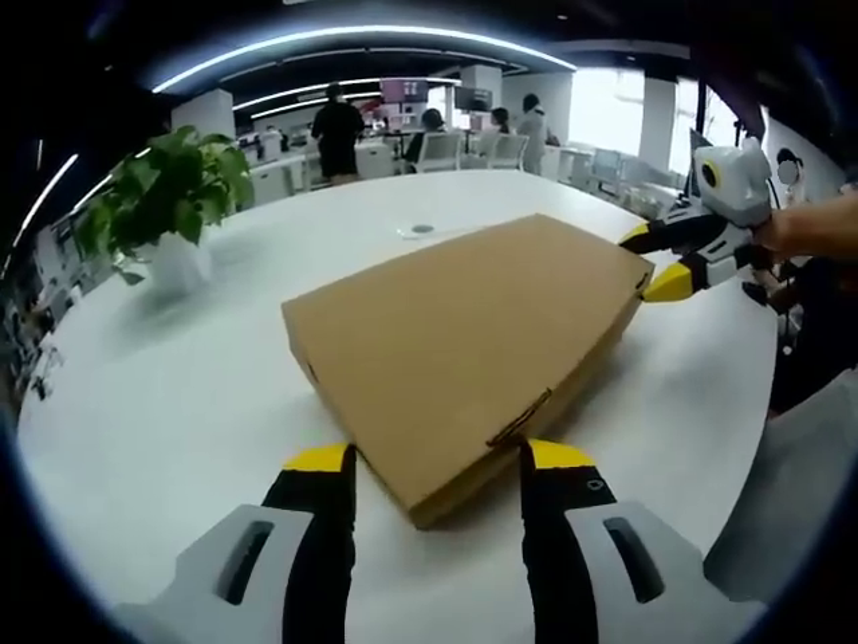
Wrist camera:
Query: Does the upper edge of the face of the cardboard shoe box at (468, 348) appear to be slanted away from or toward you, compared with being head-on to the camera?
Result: away from me
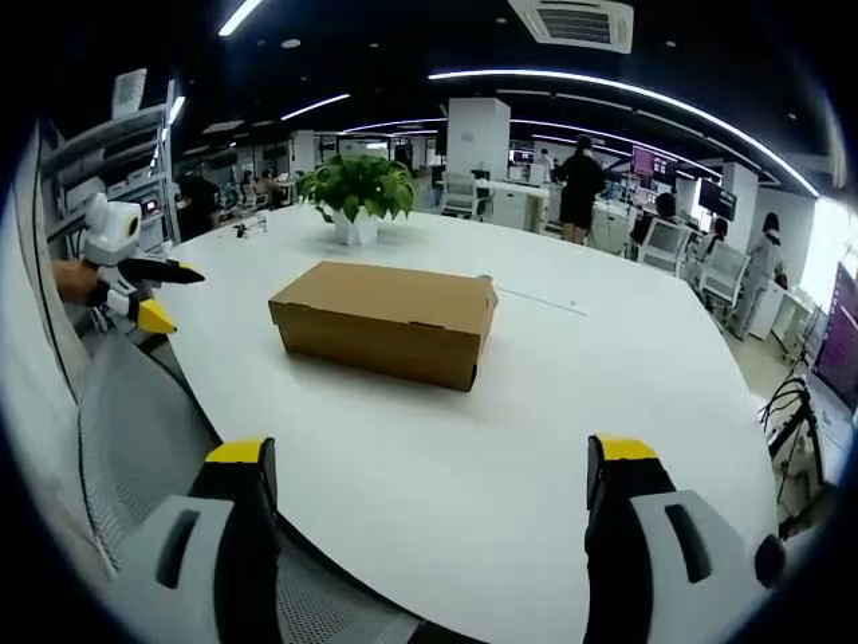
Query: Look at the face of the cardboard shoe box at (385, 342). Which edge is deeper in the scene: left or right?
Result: the left edge
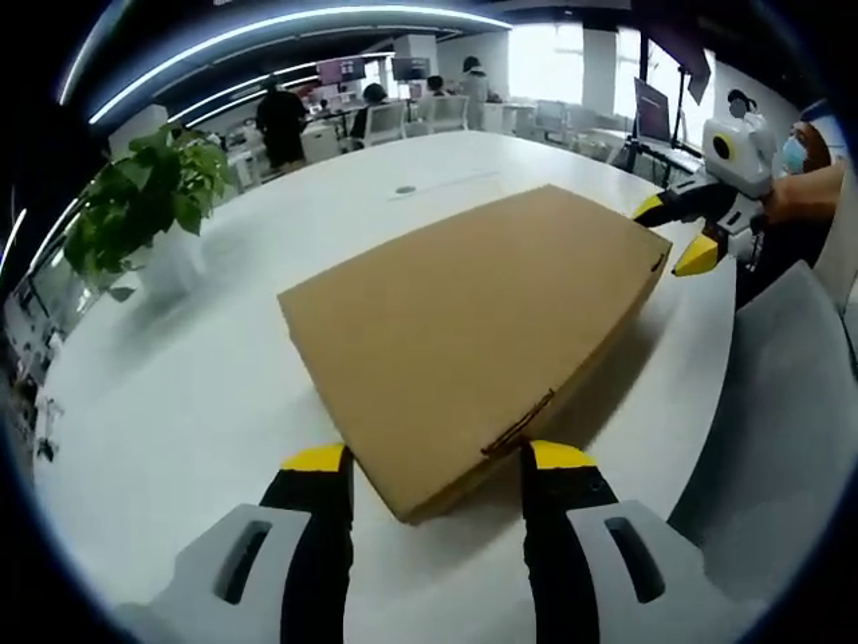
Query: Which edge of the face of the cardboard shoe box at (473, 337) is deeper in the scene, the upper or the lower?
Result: the upper edge
